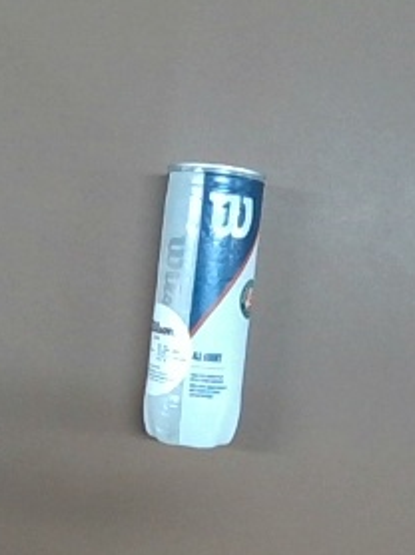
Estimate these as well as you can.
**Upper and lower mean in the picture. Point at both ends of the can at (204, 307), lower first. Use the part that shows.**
(190, 446) and (218, 165)

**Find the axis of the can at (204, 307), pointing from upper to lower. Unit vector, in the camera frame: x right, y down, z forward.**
(-0.10, 0.99, 0.03)

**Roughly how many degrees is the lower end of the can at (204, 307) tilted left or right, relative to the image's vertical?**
Left by 6 deg.

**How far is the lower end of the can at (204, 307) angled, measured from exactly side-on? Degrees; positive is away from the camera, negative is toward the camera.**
4

